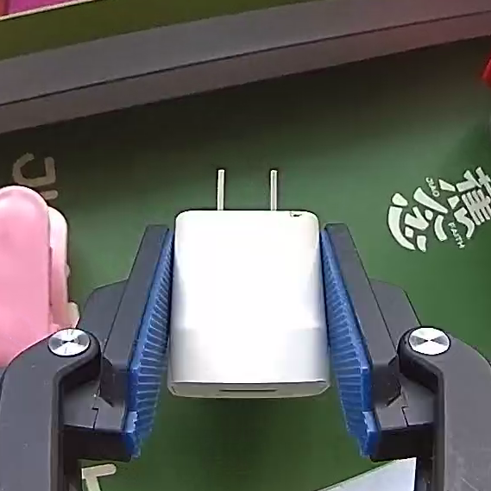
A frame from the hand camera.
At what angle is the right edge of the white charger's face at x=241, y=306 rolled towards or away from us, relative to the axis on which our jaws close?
4° away.
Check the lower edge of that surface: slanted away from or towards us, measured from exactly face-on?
Towards.
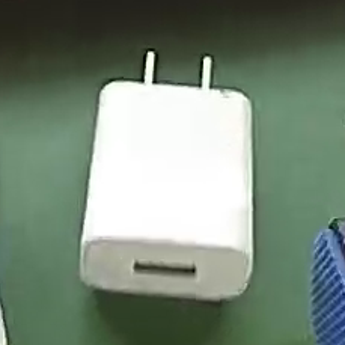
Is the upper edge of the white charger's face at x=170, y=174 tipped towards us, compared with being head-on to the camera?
No.
